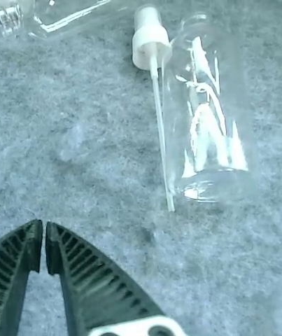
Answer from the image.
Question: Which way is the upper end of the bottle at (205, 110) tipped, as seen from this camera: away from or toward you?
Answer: Away.

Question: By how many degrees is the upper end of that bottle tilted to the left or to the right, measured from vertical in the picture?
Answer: Left by 1°.

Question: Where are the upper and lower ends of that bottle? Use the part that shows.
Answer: (202, 11) and (207, 201)

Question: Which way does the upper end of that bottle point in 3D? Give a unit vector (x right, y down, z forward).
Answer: (0.06, -0.90, 0.44)

